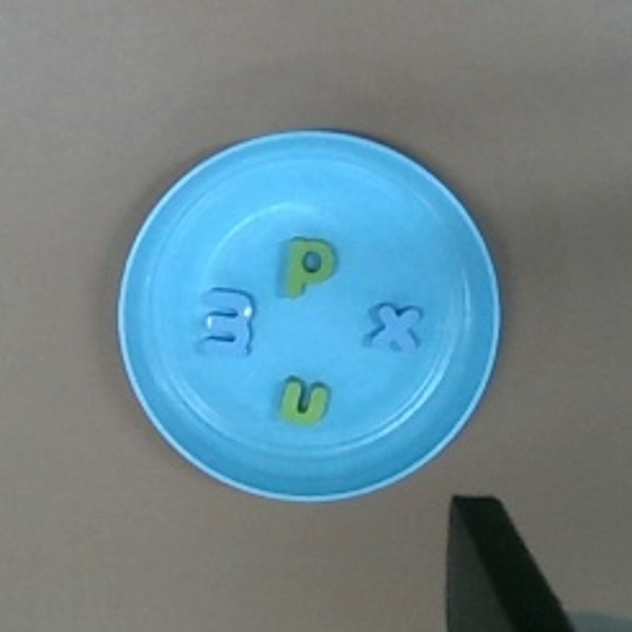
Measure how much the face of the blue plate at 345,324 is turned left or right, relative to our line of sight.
5° right
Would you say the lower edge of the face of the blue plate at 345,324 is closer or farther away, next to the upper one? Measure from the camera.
farther away
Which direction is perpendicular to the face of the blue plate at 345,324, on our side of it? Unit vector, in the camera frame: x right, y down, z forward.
[0.06, 0.25, -0.97]
